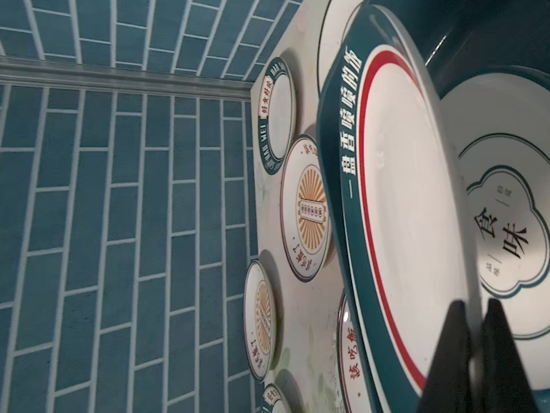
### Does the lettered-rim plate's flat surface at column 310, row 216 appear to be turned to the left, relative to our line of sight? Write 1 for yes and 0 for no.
1

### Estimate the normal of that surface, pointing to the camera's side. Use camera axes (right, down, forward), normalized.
x=-0.96, y=0.04, z=-0.29

